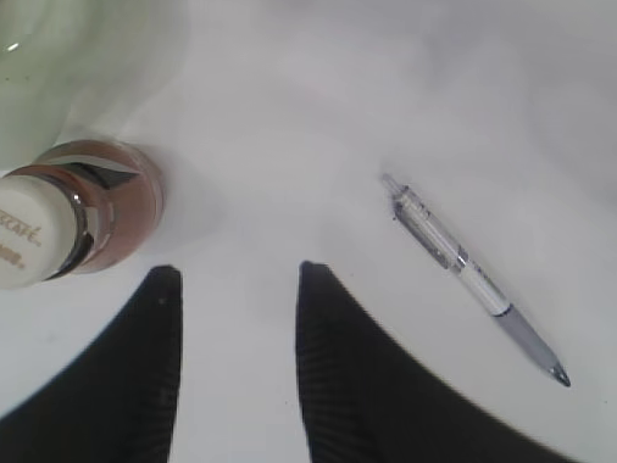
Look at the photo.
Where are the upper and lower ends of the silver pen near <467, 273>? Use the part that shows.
<380, 178> and <570, 385>

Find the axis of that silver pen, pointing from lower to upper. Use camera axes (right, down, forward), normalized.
(-0.66, -0.73, -0.17)

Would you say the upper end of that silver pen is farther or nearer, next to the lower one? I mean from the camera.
Nearer

